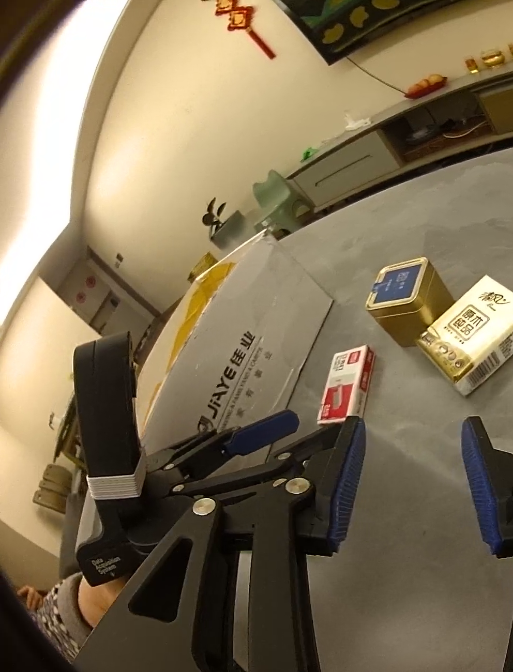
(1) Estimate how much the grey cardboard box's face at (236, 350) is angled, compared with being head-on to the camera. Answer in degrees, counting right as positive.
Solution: 25
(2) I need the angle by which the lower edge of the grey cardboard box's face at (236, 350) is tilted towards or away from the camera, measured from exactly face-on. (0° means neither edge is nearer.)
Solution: Towards by 4°
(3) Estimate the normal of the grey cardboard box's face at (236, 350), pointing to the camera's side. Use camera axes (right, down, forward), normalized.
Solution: [0.47, -0.10, -0.87]
